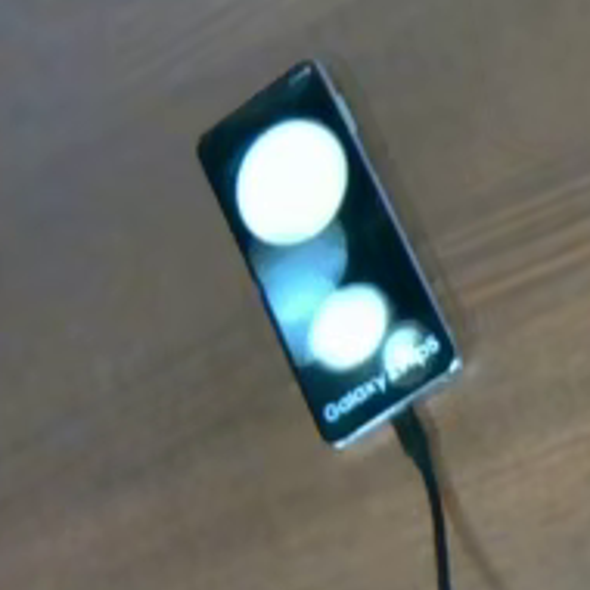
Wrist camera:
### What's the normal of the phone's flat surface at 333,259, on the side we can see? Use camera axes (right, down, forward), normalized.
x=-0.66, y=-0.26, z=-0.71

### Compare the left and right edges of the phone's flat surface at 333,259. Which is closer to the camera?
right

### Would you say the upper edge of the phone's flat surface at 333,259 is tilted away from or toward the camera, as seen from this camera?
away

